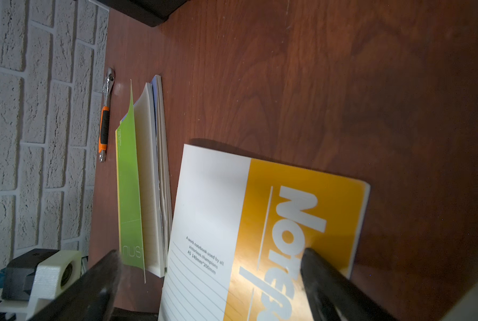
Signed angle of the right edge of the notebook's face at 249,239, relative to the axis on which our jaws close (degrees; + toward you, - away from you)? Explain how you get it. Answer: Normal (right, down, forward): [-0.61, -0.06, -0.79]
Line between the fingertips: [0.99, 0.01, 0.14]
Result: 45
